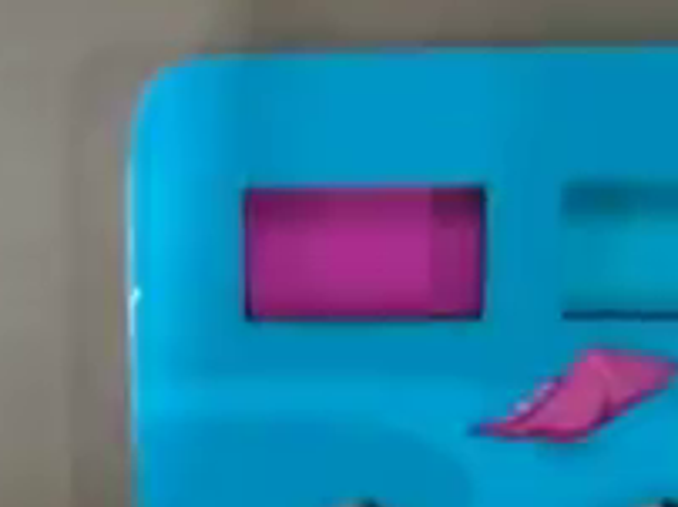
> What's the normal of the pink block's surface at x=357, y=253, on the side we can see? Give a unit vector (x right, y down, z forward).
x=0.09, y=0.10, z=-0.99
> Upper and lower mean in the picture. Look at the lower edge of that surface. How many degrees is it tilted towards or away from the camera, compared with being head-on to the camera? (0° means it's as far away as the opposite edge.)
6 deg away from the camera
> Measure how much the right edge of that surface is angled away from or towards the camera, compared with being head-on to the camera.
6 deg away from the camera
